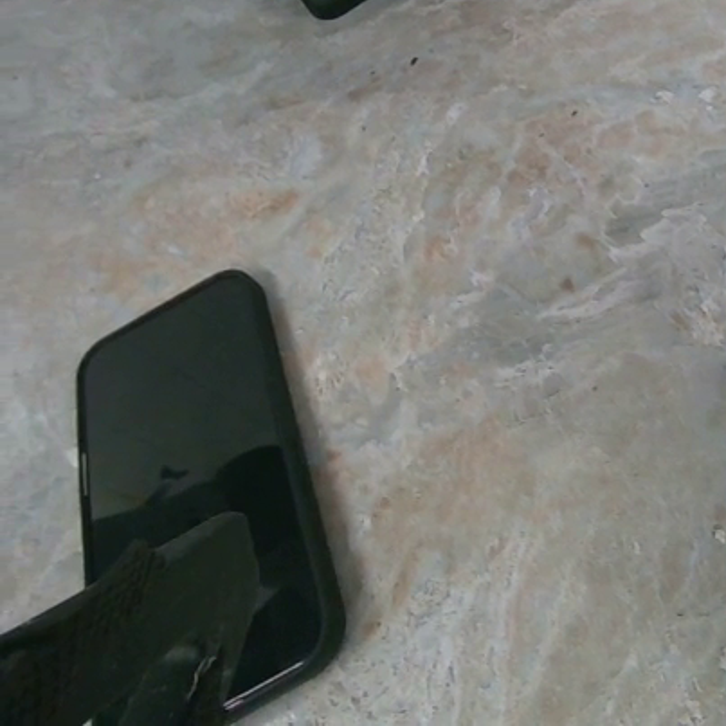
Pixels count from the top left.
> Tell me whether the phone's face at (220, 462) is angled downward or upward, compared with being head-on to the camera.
upward
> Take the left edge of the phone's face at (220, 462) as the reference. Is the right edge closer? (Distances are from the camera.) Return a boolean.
true
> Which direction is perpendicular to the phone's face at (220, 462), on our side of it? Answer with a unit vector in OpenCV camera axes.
x=-0.49, y=-0.39, z=-0.78
